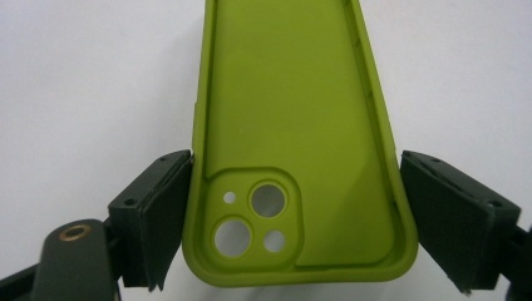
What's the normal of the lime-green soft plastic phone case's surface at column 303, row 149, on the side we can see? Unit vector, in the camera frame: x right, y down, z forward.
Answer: [0.02, -0.40, -0.91]
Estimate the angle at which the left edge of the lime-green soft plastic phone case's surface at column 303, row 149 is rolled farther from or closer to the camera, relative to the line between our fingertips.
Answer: 1 degree closer
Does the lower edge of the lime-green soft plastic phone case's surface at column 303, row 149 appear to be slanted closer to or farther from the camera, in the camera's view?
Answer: closer
